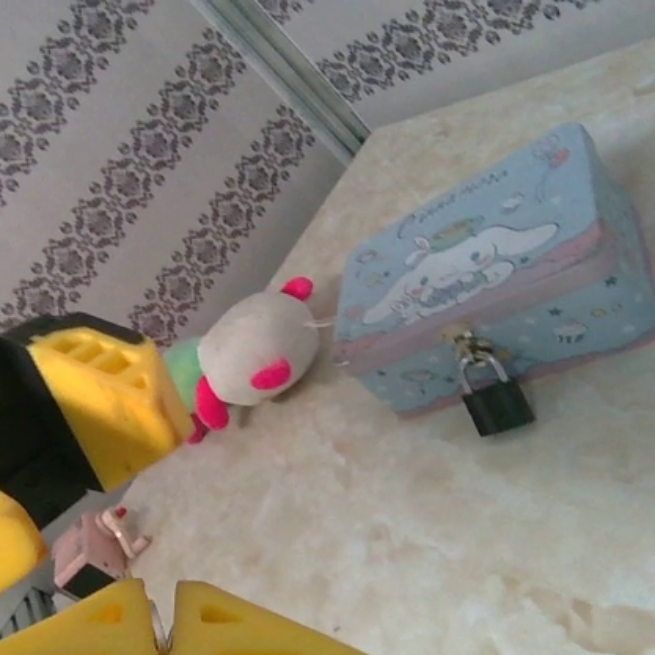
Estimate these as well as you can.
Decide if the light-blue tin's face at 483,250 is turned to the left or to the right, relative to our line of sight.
left
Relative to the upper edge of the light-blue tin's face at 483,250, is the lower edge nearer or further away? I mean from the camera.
nearer
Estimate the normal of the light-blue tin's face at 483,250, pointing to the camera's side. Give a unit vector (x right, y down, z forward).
[-0.64, -0.57, -0.51]
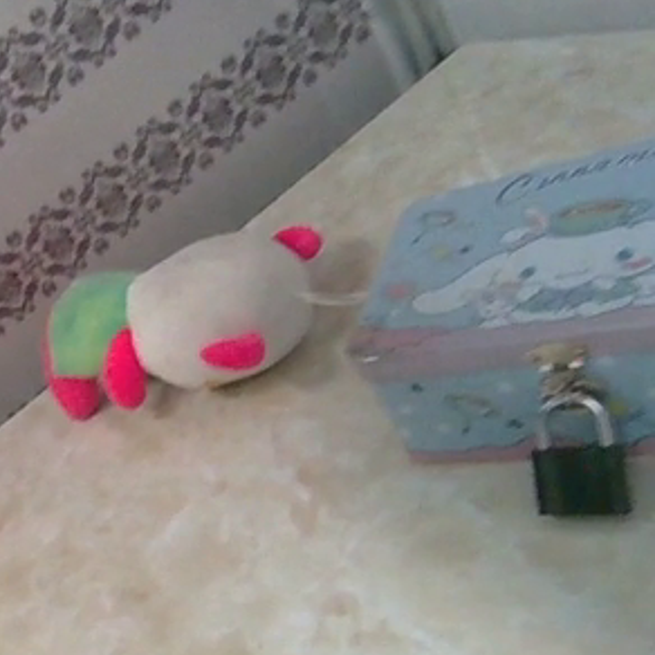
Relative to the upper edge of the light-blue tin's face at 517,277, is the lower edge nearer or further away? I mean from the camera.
nearer
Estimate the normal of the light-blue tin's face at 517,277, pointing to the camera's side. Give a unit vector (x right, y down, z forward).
[-0.40, -0.74, -0.55]
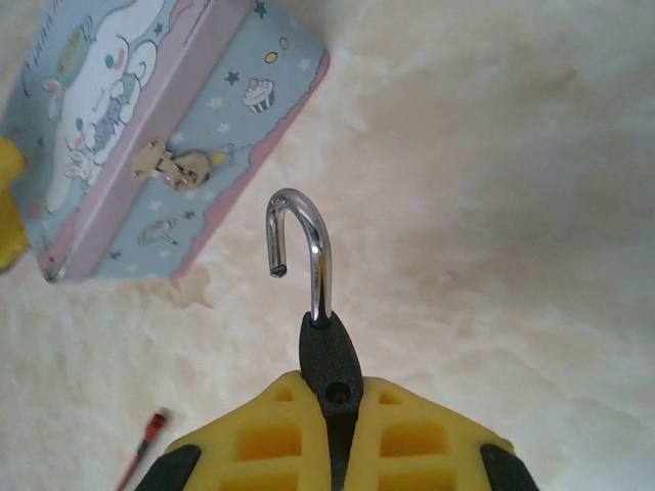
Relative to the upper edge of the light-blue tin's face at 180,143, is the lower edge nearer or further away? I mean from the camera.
further away
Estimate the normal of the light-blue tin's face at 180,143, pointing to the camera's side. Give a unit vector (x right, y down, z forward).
[0.60, 0.70, -0.39]
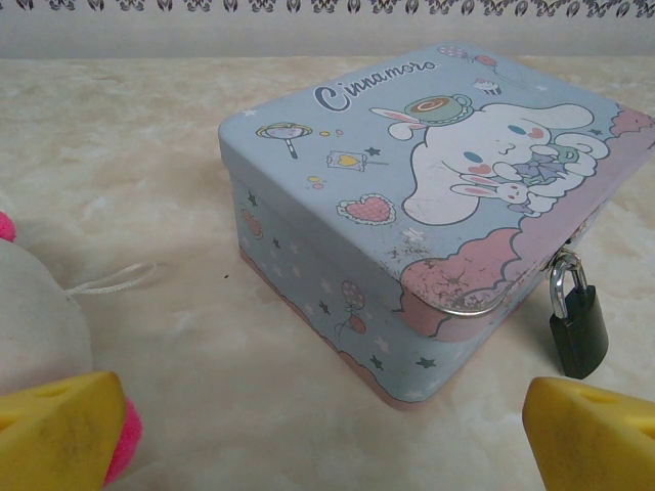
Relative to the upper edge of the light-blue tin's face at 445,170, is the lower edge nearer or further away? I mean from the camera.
nearer
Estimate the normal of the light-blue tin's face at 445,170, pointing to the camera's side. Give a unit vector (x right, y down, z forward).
[0.07, -0.68, -0.73]
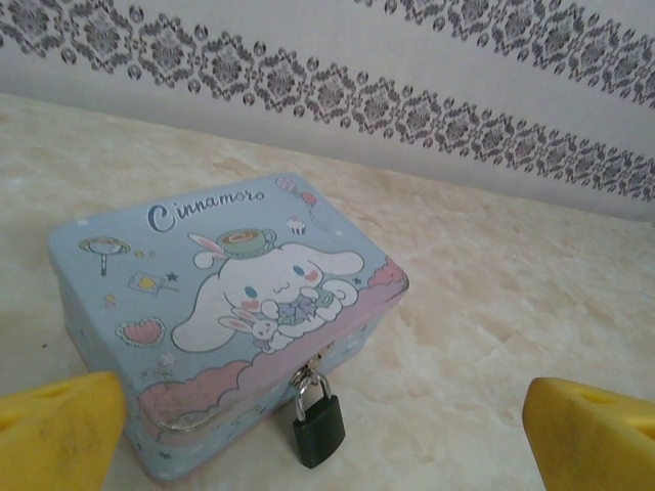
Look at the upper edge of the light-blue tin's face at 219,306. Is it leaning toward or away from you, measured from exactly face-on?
away
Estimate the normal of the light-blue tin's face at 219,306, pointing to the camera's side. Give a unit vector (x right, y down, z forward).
[0.33, -0.70, -0.63]
